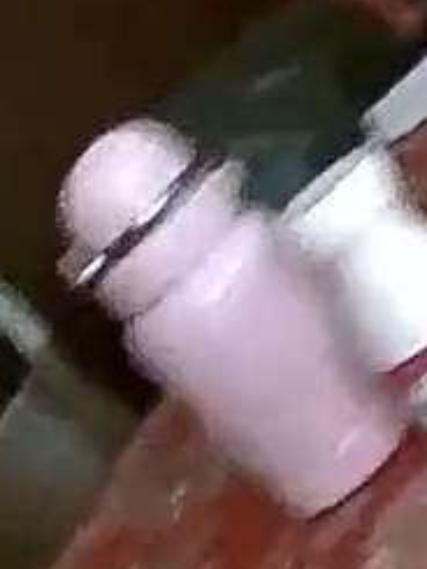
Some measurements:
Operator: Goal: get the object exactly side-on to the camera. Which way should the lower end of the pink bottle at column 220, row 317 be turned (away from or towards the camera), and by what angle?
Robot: Turn it towards the camera by 8 degrees
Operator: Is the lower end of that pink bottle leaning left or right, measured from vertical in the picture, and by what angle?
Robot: Right by 37 degrees
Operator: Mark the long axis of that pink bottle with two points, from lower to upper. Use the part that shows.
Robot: column 355, row 490 and column 91, row 143
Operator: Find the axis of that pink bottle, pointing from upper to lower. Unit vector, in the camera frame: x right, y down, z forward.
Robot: x=0.63, y=0.77, z=0.12
